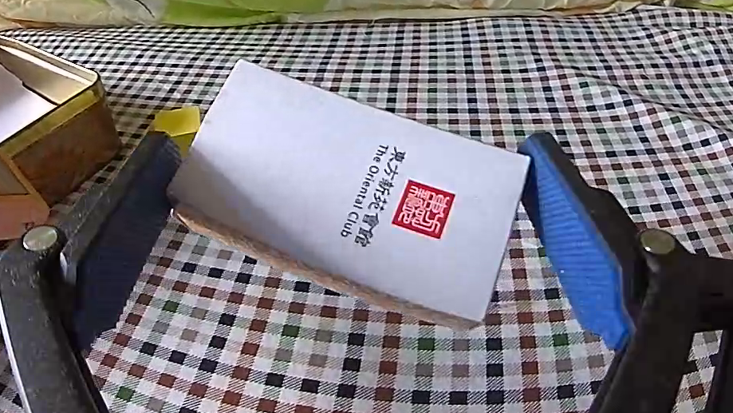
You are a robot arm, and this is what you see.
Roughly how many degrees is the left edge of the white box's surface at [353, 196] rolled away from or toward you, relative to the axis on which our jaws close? 2 degrees away from me.
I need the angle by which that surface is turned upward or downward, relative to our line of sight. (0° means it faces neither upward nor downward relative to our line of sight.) 18 degrees upward.
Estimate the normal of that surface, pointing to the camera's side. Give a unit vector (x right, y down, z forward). (0.01, -0.29, -0.96)
